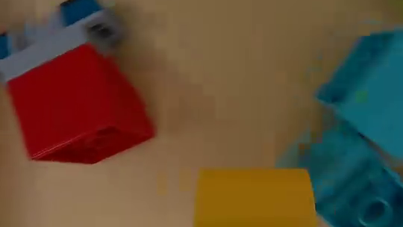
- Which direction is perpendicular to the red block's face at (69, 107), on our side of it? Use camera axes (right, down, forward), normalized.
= (-0.23, -0.31, -0.92)
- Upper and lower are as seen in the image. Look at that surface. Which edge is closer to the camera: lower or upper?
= the lower edge
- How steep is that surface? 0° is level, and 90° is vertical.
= 27°
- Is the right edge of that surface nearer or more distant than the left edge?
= nearer
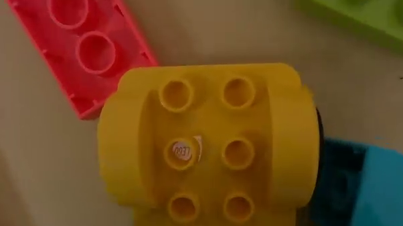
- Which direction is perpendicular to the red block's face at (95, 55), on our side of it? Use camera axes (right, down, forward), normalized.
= (-0.07, 0.00, -1.00)
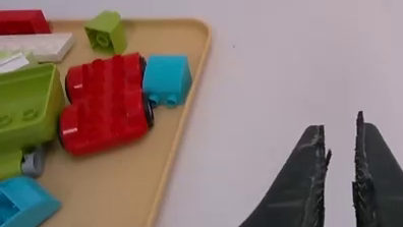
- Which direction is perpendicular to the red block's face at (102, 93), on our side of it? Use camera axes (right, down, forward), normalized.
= (-0.22, -0.62, -0.76)
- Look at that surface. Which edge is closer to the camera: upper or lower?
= the lower edge
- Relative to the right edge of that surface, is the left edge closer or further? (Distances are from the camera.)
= further
